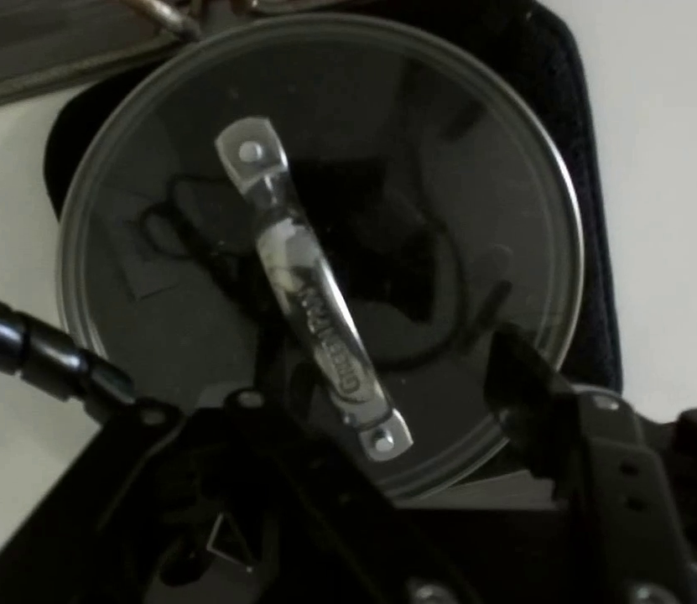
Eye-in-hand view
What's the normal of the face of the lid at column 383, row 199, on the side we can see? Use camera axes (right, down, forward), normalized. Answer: x=0.01, y=0.30, z=-0.95
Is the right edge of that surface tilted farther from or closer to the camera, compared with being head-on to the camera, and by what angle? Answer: 4° farther
